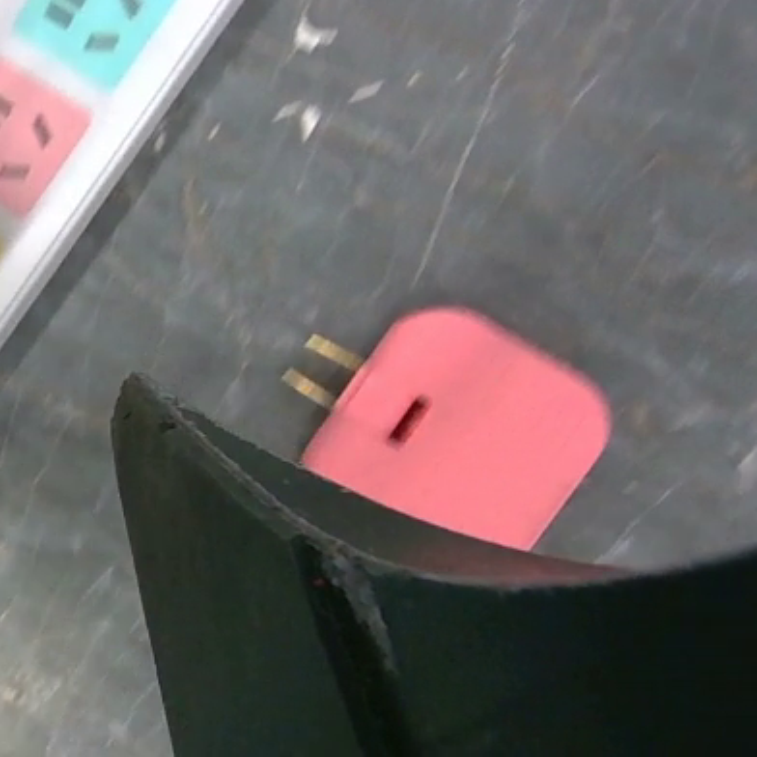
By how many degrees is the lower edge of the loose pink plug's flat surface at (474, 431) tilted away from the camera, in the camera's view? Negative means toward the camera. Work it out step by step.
Normal (right, down, forward): (0.26, 0.04, -0.97)
Result: 6

